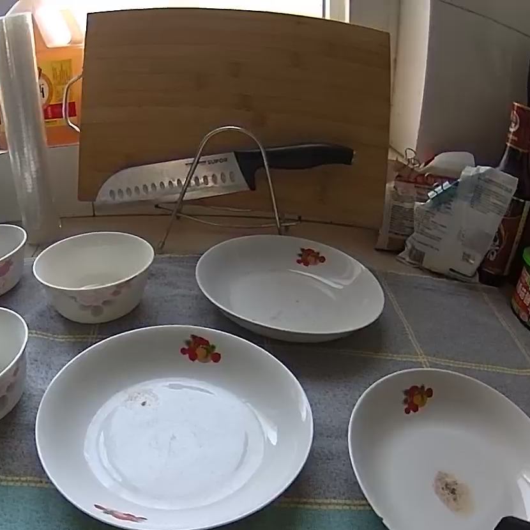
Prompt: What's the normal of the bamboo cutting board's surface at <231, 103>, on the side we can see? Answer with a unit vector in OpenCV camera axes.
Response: x=0.03, y=0.11, z=-0.99

